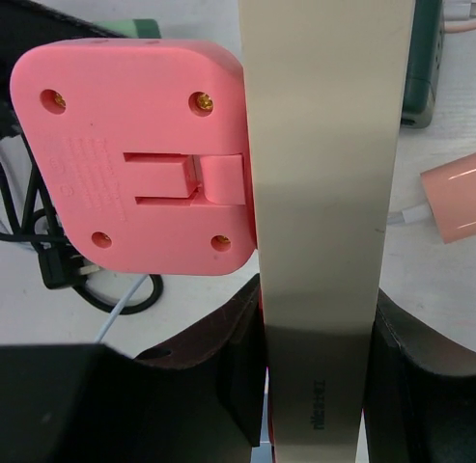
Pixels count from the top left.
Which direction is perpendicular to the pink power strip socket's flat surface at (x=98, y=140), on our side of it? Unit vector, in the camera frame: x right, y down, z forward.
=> [-0.21, 0.52, -0.83]
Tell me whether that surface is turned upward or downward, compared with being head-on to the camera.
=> Downward.
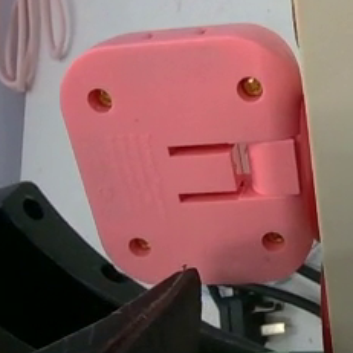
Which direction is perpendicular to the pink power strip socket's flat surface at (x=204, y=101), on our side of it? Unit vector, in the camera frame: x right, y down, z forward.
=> [-0.30, 0.39, -0.87]
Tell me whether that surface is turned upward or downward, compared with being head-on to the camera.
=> Downward.
